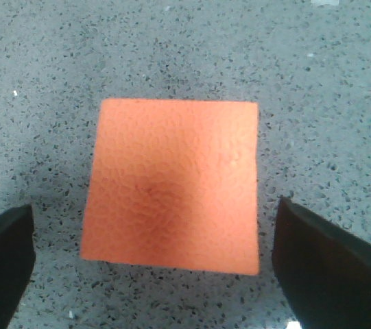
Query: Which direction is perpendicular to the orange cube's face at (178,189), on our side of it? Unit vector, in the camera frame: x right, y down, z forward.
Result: (-0.04, -0.22, -0.97)
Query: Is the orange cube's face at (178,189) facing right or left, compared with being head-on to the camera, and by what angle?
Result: left by 3 degrees
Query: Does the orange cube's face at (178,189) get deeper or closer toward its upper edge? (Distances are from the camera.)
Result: deeper
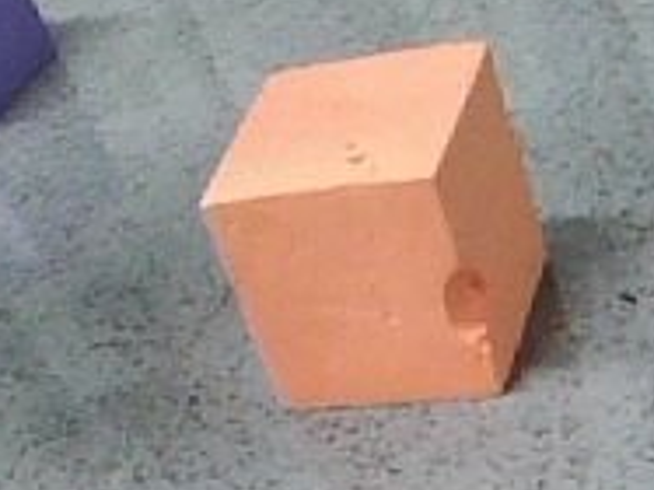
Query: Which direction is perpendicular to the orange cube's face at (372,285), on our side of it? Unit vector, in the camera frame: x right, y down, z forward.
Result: (-0.28, 0.57, -0.77)
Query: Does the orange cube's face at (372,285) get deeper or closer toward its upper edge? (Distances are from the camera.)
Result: closer
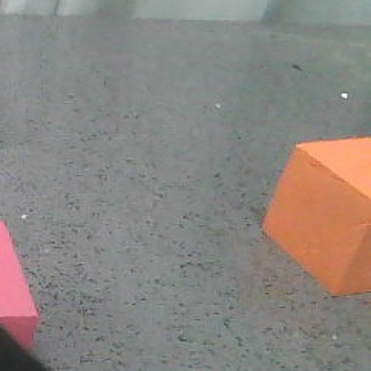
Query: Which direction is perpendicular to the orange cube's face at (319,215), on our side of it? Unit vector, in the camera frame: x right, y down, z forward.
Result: (-0.80, 0.11, -0.59)
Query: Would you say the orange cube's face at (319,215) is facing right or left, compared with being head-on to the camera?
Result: left
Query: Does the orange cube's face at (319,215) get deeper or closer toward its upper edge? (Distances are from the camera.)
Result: closer
